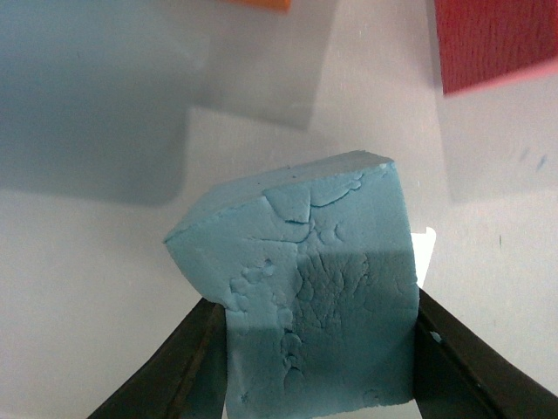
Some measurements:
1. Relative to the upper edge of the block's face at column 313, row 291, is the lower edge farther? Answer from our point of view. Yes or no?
Yes.
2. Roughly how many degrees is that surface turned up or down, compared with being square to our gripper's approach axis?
Up by 21 deg.
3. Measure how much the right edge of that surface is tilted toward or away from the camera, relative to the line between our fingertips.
Toward by 2 deg.
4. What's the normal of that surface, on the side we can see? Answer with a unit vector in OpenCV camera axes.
[-0.02, 0.15, -0.99]
